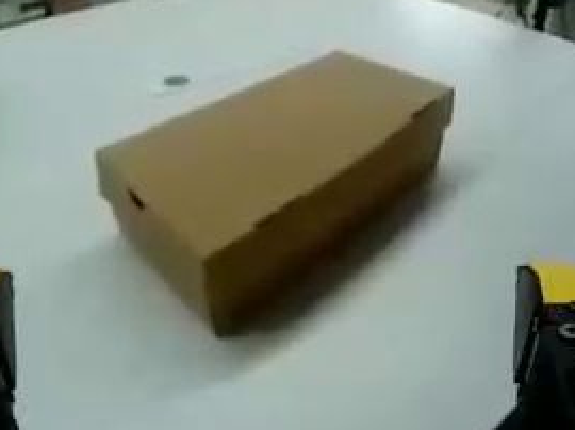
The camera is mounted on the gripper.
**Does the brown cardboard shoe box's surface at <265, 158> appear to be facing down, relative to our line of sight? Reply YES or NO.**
NO

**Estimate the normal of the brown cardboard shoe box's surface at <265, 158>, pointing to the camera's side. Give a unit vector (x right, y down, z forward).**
x=-0.01, y=-0.72, z=-0.69

